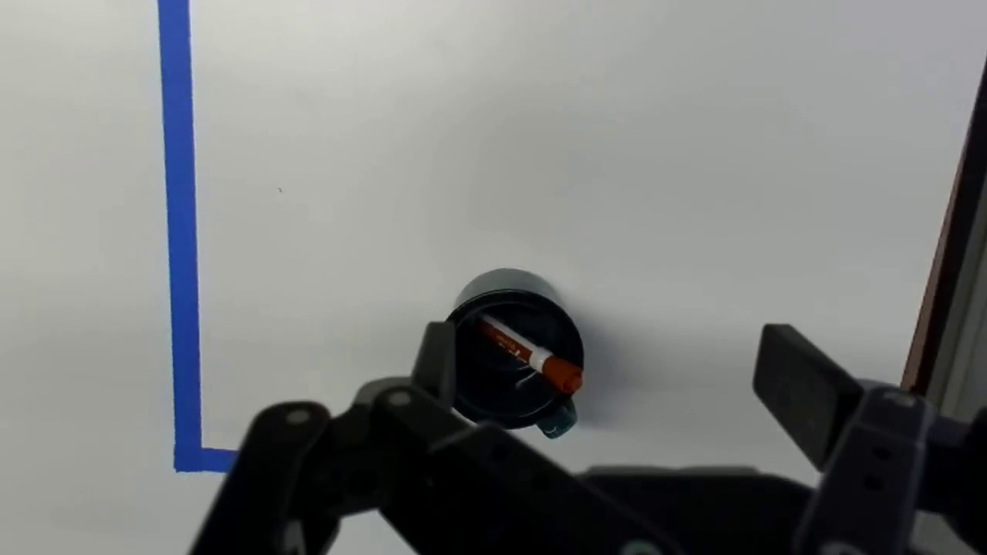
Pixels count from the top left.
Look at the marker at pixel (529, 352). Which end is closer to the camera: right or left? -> The right end
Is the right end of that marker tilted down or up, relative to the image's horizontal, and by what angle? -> 33 deg down
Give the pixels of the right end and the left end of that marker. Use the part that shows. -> (580, 386) and (478, 319)
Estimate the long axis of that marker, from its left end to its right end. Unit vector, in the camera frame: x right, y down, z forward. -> [0.67, 0.38, -0.64]
